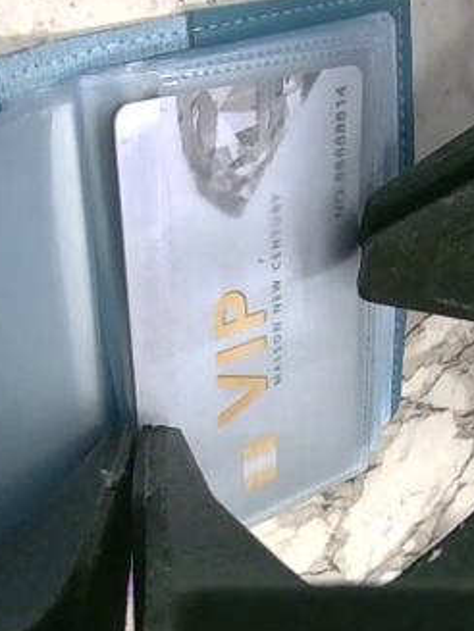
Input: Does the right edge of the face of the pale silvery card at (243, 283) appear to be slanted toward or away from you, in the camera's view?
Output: away
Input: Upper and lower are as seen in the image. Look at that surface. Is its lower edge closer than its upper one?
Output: no
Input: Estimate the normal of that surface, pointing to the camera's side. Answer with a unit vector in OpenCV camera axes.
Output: x=0.61, y=0.29, z=-0.74
